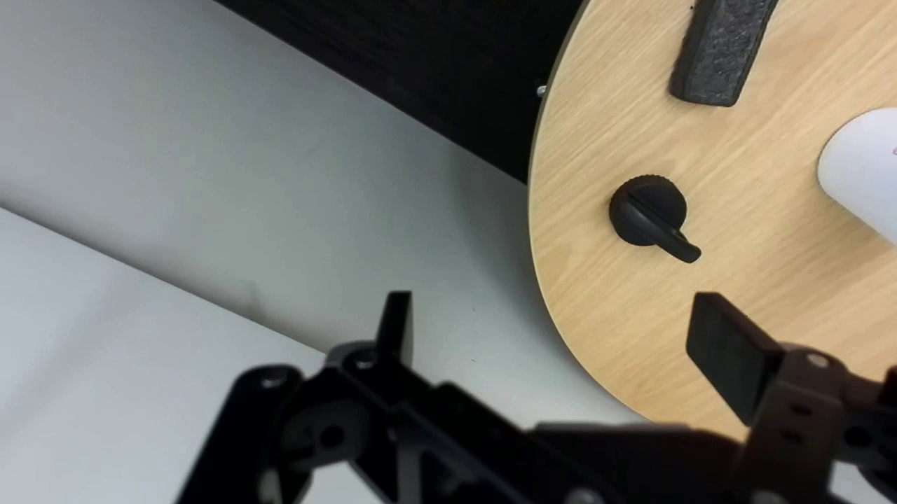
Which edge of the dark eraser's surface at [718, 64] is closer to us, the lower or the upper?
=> Upper.
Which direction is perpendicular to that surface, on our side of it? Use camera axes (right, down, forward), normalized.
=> x=-0.08, y=0.51, z=-0.86
